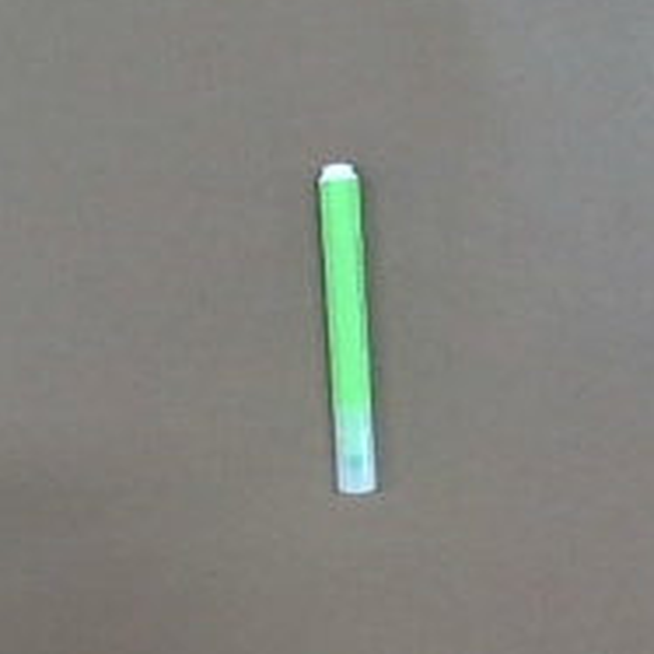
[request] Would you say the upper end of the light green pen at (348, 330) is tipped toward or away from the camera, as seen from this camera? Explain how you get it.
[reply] Ends: upper (340, 165); lower (356, 492)
Axis, lower to upper (right, down, forward): (-0.05, -0.99, -0.15)
Result: Toward.
